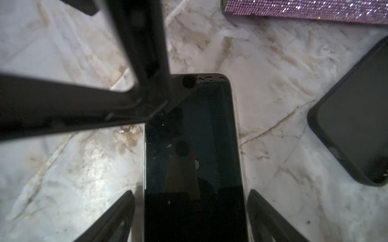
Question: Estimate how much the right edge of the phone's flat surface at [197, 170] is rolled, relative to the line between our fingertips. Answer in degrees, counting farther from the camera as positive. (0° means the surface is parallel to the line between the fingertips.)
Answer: 4

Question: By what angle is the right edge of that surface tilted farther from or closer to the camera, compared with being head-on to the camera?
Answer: farther from the camera by 7 deg

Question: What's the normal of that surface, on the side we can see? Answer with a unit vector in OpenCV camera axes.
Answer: (0.09, -0.18, -0.98)

